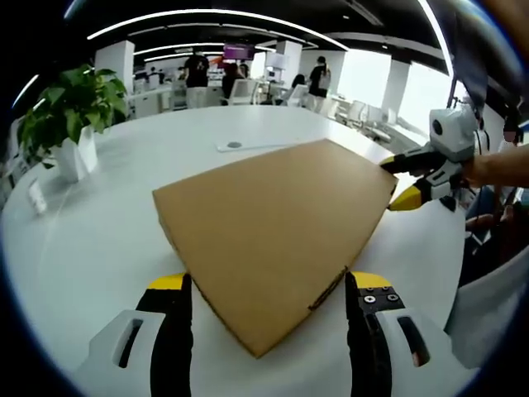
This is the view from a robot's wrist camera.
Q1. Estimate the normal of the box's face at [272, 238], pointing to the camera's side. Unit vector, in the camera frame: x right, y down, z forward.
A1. [0.13, -0.75, -0.65]

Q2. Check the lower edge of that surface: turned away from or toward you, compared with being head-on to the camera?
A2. Toward me

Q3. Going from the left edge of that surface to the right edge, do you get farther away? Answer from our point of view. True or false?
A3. True

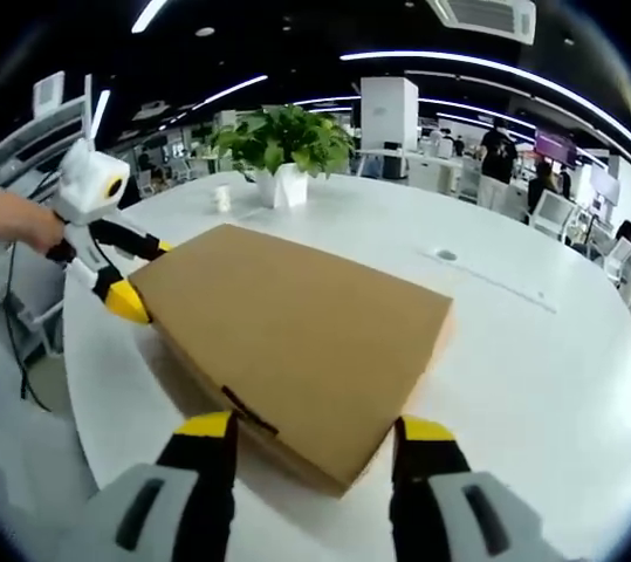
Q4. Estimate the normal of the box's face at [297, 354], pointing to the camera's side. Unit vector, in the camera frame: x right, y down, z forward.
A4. [-0.03, -0.82, -0.57]

